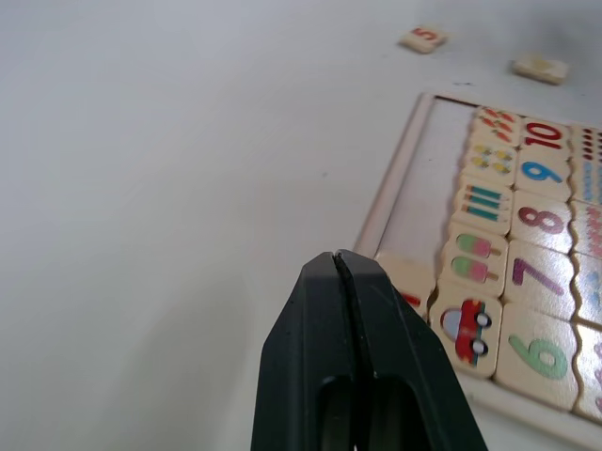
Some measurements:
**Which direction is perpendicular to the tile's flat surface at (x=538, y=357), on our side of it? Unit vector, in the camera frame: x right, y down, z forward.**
x=0.01, y=-0.62, z=-0.78

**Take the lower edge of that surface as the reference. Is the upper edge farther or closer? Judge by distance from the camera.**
farther

